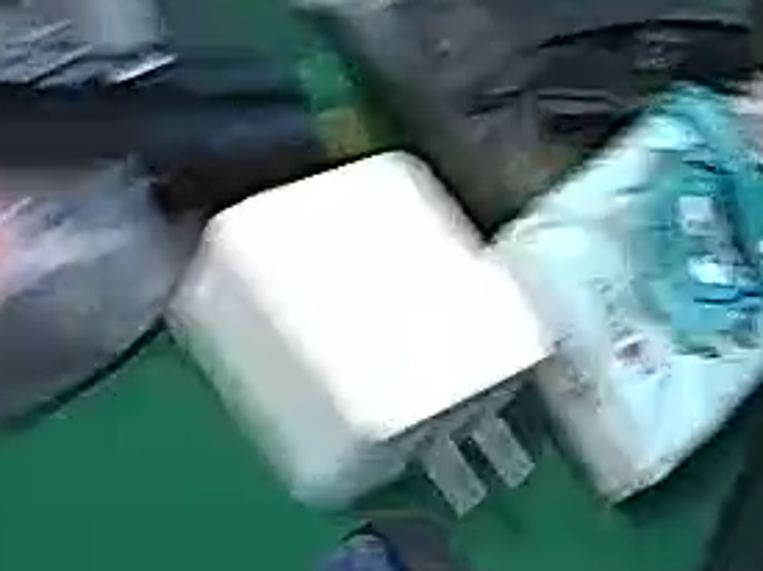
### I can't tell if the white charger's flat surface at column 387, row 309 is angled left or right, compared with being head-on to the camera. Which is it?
right

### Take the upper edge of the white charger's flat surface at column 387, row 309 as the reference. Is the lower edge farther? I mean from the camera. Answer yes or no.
no

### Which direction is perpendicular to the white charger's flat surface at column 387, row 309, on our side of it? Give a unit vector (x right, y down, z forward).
[0.40, -0.59, -0.70]

